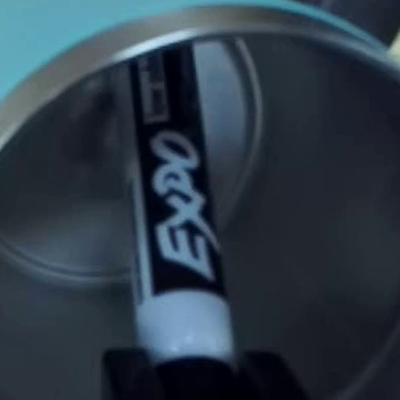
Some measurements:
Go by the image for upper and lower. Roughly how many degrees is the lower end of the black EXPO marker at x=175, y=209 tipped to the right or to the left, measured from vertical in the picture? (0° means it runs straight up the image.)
Right by 6°.
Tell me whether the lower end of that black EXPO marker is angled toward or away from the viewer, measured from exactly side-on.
Toward.
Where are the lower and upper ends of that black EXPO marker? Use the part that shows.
x=191, y=366 and x=158, y=48
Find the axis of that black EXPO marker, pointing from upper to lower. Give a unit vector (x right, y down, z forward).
(0.10, 0.81, -0.58)
